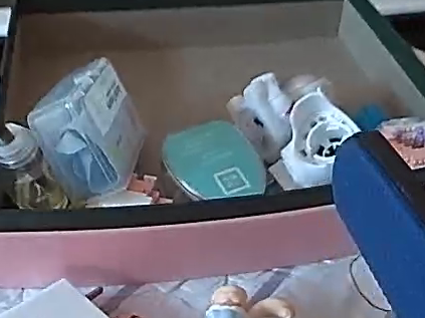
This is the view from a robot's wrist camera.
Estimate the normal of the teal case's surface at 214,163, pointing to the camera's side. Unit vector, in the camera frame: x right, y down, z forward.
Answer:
[0.10, -0.68, -0.73]
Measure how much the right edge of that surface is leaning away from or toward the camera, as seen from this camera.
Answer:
8° away from the camera
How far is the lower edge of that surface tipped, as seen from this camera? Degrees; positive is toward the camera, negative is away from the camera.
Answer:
43
